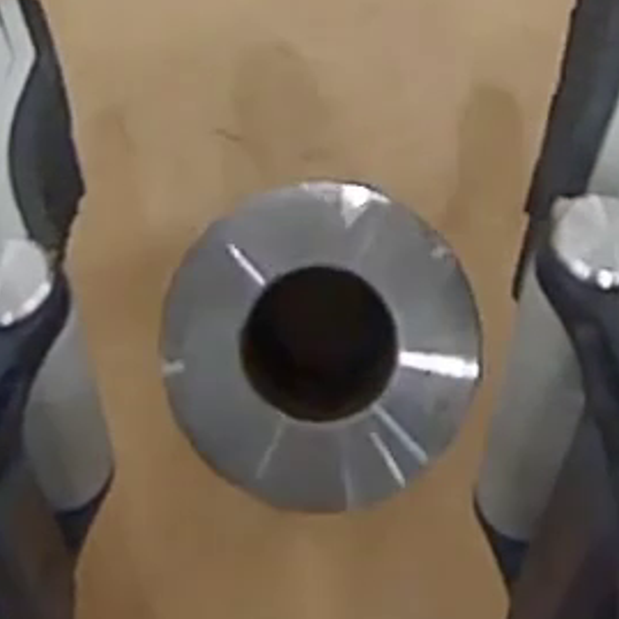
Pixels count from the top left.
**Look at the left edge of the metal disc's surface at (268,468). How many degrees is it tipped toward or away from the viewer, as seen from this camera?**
Away by 6°.

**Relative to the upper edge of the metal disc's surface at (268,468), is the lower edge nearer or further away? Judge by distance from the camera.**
Further away.

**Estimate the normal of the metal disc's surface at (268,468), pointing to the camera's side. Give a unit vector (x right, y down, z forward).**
(-0.06, 0.07, -1.00)

